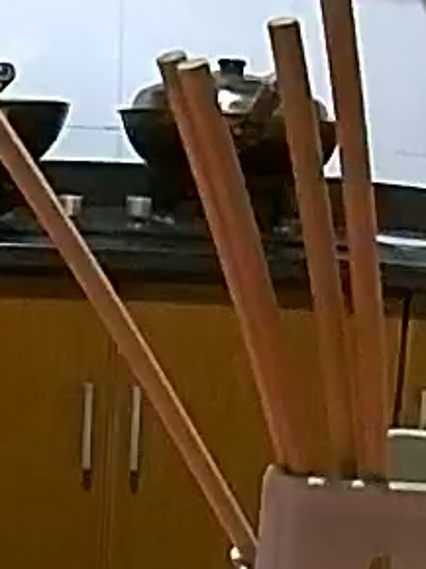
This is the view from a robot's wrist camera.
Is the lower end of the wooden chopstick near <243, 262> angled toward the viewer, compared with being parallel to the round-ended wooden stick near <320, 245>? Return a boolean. false
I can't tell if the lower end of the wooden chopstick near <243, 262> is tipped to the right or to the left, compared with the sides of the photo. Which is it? right
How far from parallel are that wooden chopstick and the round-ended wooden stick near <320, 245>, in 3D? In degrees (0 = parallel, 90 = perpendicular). 10°
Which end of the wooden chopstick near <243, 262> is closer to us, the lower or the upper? upper
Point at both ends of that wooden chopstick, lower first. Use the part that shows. <301, 474> and <176, 54>
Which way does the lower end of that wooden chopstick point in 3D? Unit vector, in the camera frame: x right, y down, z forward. [0.24, 0.81, 0.54]
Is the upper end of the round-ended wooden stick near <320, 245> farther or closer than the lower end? closer
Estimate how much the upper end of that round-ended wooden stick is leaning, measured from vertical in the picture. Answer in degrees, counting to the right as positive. -9
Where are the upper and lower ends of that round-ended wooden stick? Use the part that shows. <280, 18> and <349, 476>
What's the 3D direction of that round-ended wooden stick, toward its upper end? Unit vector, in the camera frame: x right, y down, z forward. [-0.16, -0.90, -0.41]
